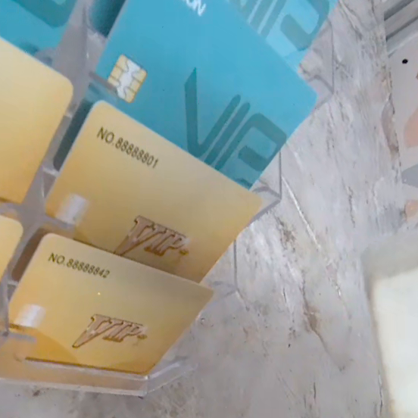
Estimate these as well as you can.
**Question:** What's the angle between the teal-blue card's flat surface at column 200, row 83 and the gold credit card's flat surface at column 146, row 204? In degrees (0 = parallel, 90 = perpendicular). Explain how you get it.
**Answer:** Normal (right, down, forward): (0.53, 0.58, -0.62)
Other normal: (0.52, 0.59, -0.62)
Result: 1 degree

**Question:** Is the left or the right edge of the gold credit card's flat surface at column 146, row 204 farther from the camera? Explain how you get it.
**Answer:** Normal (right, down, forward): (0.52, 0.59, -0.62)
Result: the right edge

